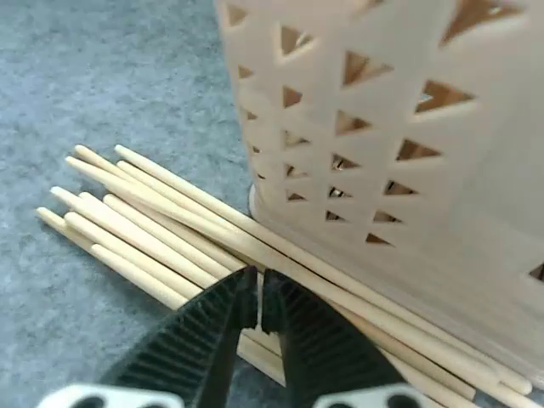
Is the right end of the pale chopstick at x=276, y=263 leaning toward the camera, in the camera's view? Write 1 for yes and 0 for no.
1
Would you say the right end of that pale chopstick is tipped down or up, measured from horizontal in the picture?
Down.
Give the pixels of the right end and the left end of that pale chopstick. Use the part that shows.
x=499, y=378 and x=68, y=157
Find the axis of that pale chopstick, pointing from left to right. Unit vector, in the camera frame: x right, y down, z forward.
(0.87, 0.41, -0.27)
